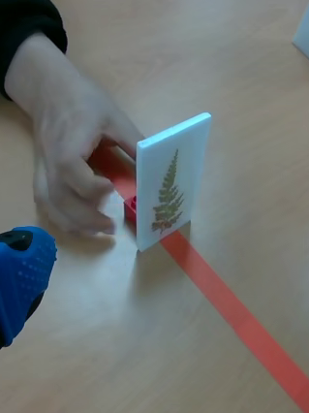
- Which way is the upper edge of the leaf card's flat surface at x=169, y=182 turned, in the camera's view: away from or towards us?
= Towards.
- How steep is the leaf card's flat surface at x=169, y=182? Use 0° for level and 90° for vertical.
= 84°.
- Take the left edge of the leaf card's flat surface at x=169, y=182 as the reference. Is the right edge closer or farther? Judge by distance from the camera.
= Farther.
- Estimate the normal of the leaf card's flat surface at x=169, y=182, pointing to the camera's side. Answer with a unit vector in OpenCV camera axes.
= [0.57, 0.66, -0.48]
